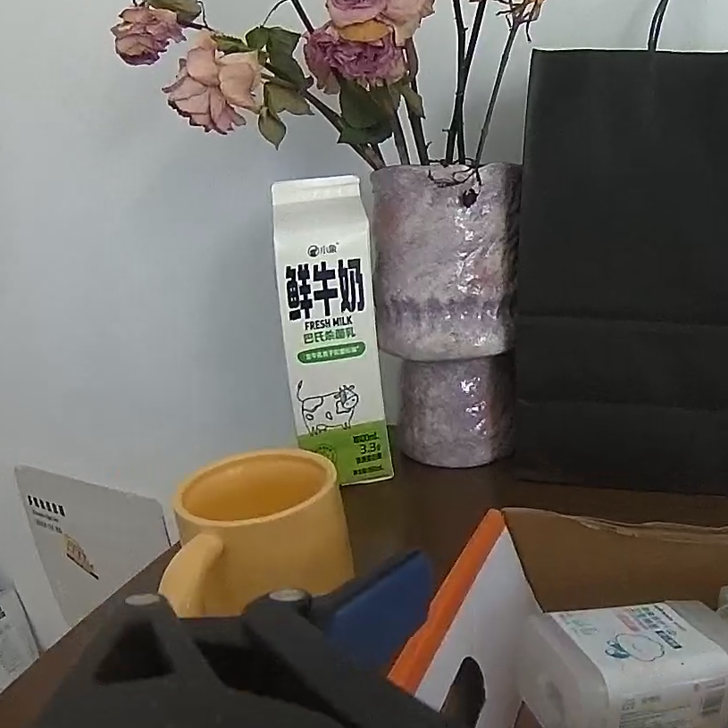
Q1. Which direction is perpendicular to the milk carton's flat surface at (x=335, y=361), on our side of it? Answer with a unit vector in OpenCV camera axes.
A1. [0.15, 0.21, -0.97]

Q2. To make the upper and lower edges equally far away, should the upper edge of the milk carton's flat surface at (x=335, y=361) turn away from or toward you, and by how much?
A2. Turn it away from me by 12 degrees.

